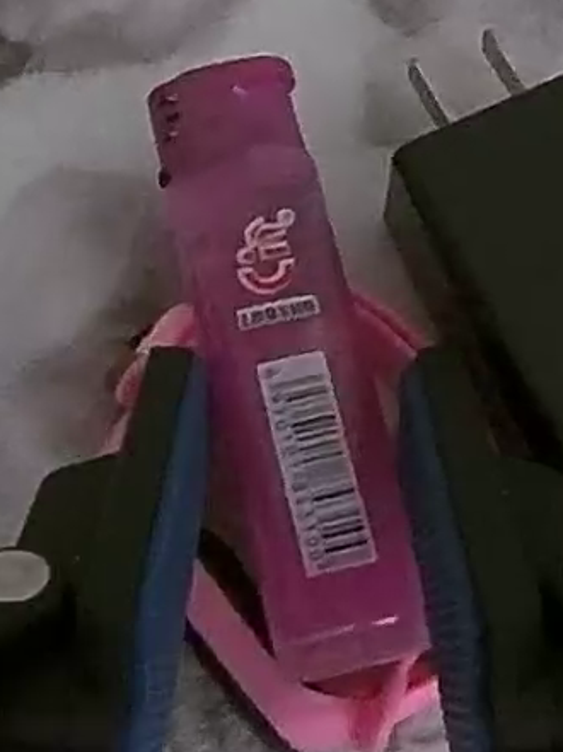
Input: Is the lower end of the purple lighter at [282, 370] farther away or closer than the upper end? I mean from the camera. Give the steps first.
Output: Ends: lower [346, 675]; upper [220, 62]
Axis, upper to lower (right, down, forward): x=0.20, y=0.97, z=-0.16
Result: Closer.
